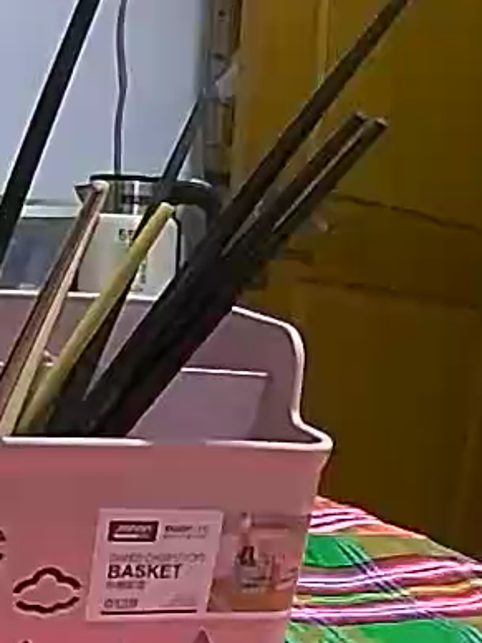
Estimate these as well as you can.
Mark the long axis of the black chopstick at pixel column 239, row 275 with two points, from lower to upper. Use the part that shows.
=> column 103, row 439 and column 377, row 116
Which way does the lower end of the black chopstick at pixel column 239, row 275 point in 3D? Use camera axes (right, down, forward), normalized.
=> x=-0.64, y=0.77, z=0.02
